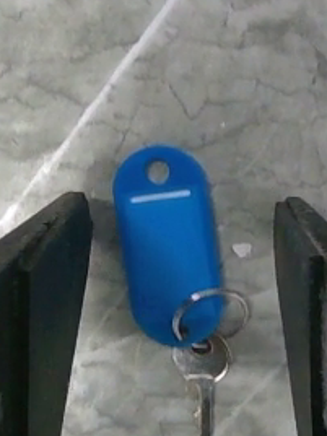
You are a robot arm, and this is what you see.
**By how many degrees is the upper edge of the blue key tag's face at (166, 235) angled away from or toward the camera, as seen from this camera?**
10 degrees toward

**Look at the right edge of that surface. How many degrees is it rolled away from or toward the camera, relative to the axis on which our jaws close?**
1 degree toward

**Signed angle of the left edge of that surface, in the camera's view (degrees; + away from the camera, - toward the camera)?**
5

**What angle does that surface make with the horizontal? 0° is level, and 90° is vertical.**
7 degrees

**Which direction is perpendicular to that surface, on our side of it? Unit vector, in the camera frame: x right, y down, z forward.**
[-0.09, 0.15, -0.98]

